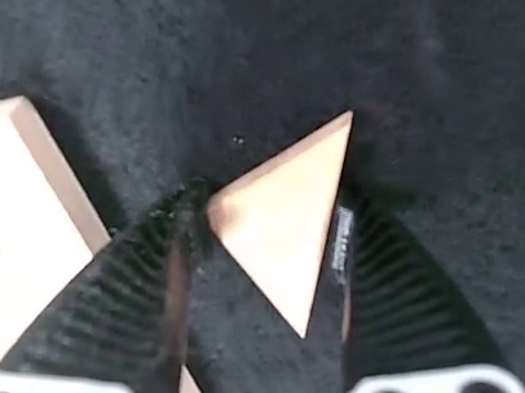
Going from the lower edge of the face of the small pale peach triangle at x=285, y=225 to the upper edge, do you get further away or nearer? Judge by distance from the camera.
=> nearer
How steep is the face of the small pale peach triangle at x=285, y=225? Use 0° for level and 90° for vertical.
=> 3°
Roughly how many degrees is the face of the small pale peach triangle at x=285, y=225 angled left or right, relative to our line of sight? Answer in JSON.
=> {"direction": "left", "degrees": 7}
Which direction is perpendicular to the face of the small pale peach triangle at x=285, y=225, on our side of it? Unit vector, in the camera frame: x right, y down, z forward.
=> [-0.13, 0.56, -0.82]
